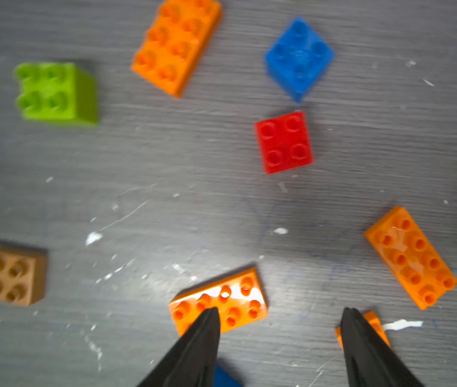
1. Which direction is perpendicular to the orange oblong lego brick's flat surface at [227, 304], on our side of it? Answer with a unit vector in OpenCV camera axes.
(-0.29, -0.03, -0.96)
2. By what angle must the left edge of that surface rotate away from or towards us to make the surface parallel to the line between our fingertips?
turn it 1 degree towards us
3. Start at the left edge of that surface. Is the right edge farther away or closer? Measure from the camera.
closer
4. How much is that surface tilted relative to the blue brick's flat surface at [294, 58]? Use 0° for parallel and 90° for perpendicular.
6 degrees
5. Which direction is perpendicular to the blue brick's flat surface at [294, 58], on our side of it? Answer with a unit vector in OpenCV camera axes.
(-0.25, 0.07, -0.97)
